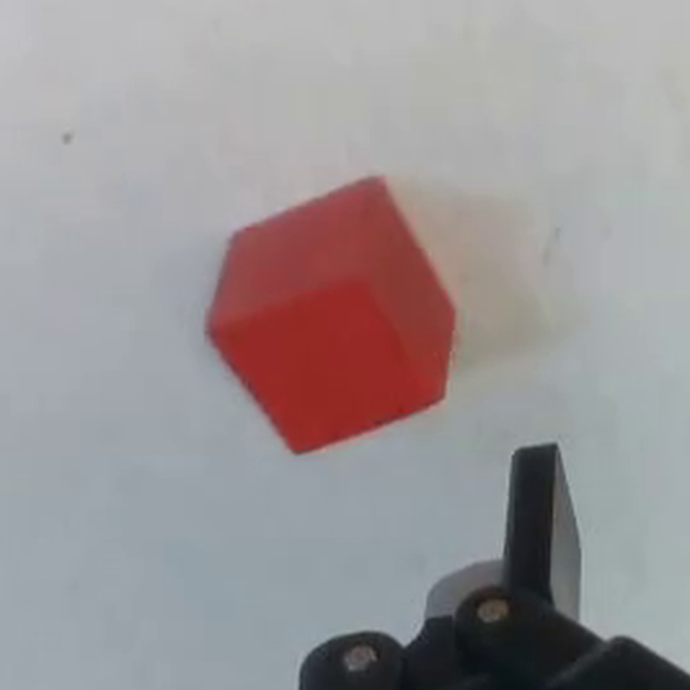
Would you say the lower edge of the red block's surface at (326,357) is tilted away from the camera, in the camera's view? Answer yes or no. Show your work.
Normal (right, down, forward): [-0.14, 0.58, -0.80]
Result: yes
